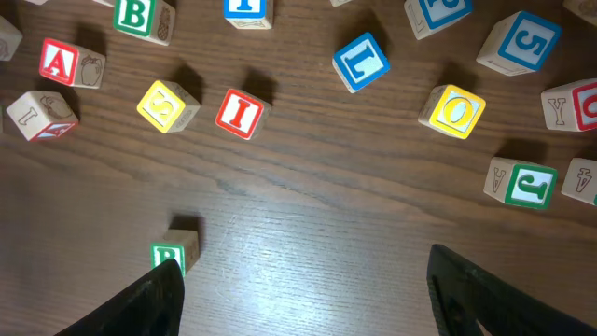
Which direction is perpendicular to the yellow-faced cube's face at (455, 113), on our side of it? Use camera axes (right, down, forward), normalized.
x=-0.09, y=0.18, z=-0.98
